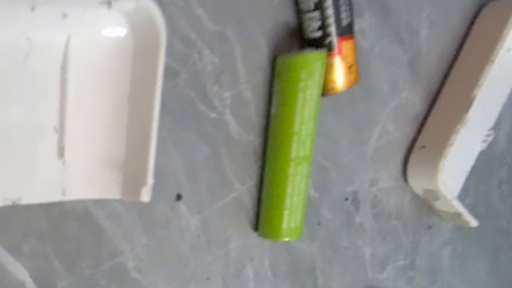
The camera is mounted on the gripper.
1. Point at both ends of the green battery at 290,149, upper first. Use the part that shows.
303,50 and 278,240
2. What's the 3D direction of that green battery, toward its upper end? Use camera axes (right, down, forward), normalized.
(0.03, -0.99, -0.12)
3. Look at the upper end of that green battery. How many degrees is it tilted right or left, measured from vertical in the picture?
7 degrees right
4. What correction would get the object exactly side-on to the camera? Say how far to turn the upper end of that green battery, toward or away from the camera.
Turn it 8 degrees away from the camera
